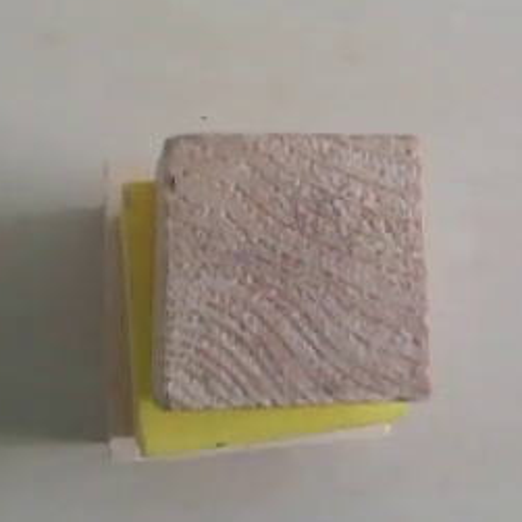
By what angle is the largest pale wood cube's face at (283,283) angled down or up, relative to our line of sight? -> Up by 3°.
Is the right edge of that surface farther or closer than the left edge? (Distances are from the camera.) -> Farther.
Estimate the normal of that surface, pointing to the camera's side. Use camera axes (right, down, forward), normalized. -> [0.15, -0.08, -0.99]
